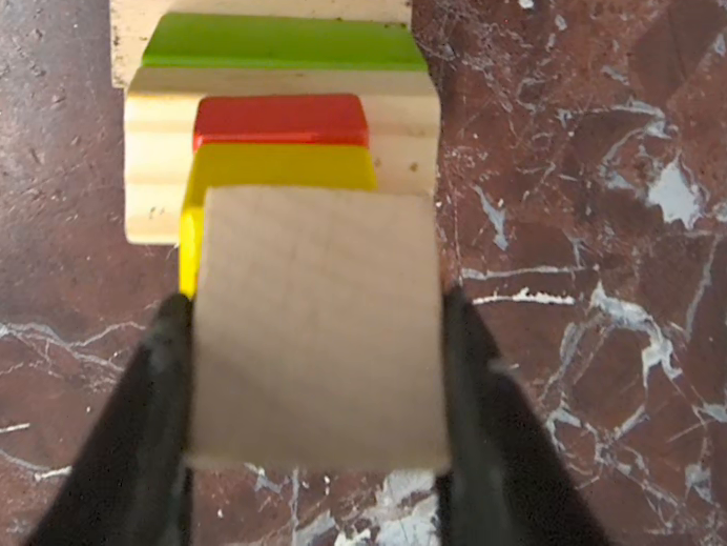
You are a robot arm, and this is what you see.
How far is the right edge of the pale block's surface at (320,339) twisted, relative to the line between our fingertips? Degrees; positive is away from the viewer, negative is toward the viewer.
0
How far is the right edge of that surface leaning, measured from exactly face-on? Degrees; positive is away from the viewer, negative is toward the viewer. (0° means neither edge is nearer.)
2
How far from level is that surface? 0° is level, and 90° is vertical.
42 degrees
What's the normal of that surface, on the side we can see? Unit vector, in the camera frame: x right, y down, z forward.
x=0.08, y=-0.12, z=-0.99
